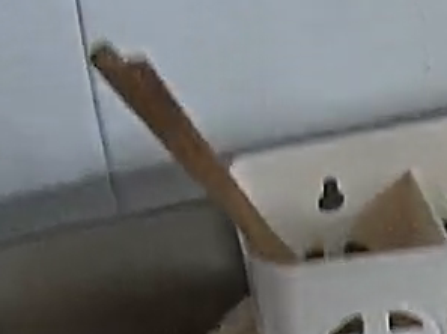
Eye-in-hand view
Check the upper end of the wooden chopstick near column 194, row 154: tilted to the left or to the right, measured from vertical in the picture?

Left.

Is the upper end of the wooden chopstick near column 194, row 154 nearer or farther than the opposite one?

Nearer.

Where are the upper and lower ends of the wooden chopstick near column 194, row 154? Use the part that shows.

column 102, row 39 and column 289, row 267

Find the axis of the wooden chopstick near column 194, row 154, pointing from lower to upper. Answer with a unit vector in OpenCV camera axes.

x=-0.43, y=-0.53, z=-0.73

